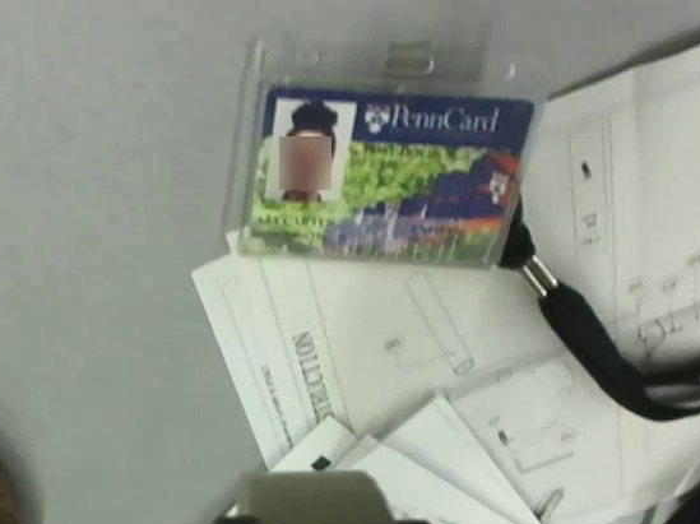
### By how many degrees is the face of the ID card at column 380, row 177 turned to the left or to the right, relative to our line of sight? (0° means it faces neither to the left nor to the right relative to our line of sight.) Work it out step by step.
Normal (right, down, forward): [0.22, 0.37, -0.90]
Result: right by 15 degrees

